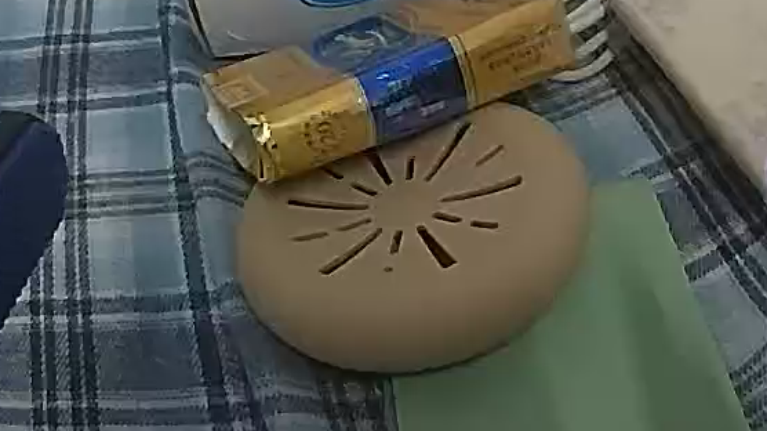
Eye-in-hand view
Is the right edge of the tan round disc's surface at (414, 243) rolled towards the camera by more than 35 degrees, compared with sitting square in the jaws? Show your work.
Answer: Normal (right, down, forward): [-0.24, -0.68, -0.69]
Line between the fingertips: [1.00, 0.01, -0.03]
Result: No.
